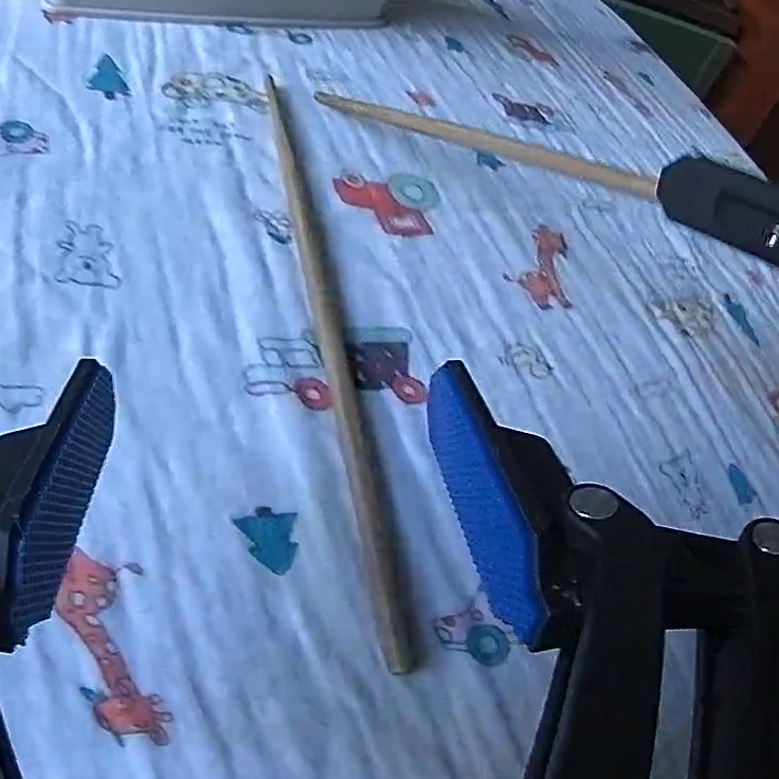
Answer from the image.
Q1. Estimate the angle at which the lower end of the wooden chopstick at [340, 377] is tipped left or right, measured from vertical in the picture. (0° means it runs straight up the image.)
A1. 13° right

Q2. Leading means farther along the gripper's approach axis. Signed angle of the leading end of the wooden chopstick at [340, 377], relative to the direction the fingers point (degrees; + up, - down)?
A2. 31

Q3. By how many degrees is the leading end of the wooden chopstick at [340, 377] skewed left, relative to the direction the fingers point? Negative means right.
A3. 9

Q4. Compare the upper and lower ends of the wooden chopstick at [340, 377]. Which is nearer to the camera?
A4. Lower

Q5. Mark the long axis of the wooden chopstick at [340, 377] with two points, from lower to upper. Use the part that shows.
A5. [406, 673] and [269, 77]

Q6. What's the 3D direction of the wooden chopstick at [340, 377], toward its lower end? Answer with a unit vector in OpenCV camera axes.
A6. x=0.24, y=0.87, z=-0.42

